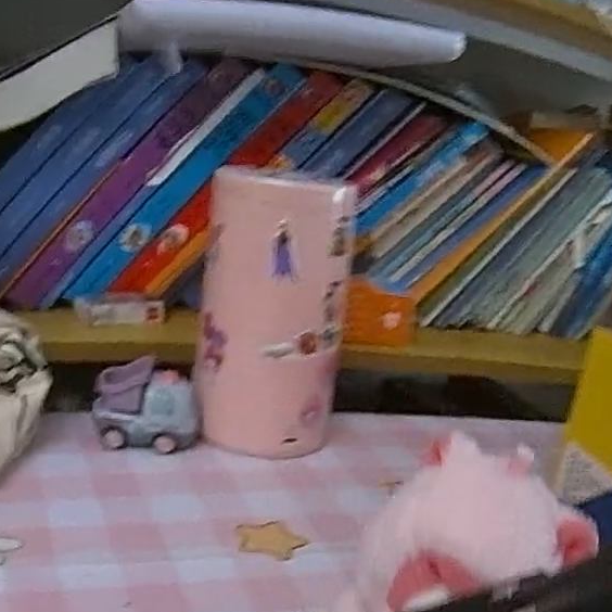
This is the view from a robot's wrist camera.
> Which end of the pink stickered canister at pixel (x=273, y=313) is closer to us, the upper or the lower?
Upper.
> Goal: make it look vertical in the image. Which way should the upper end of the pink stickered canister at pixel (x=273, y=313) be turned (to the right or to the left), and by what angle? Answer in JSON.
{"turn": "left", "degrees": 5}
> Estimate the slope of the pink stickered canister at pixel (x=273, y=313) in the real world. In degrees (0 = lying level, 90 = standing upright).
88°.
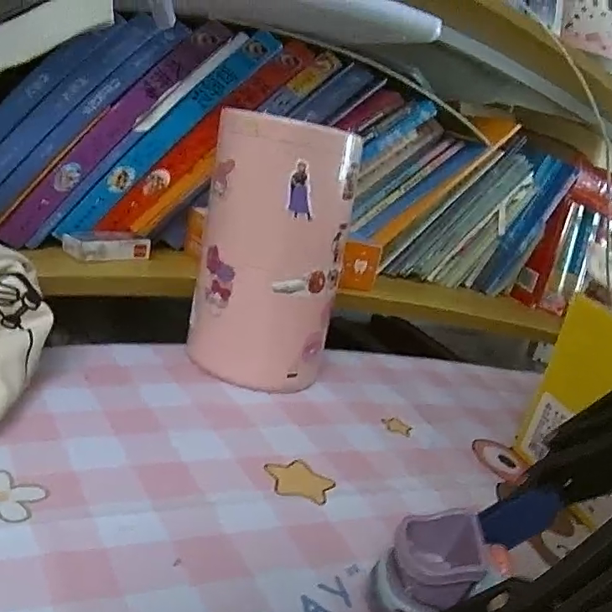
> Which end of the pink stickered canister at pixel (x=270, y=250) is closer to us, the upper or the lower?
Upper.
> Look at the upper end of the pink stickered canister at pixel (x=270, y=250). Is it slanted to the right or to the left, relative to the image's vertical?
Right.
